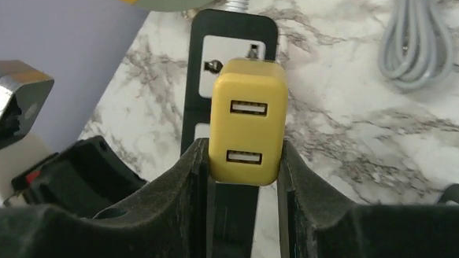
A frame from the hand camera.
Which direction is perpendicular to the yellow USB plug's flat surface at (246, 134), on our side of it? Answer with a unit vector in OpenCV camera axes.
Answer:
(-0.12, 0.39, -0.91)
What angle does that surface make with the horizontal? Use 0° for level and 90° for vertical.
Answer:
47 degrees
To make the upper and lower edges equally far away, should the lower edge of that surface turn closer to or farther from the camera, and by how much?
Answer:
turn it 24 degrees closer to the camera
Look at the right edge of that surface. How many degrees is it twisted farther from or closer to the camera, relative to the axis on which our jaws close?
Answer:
2 degrees closer to the camera
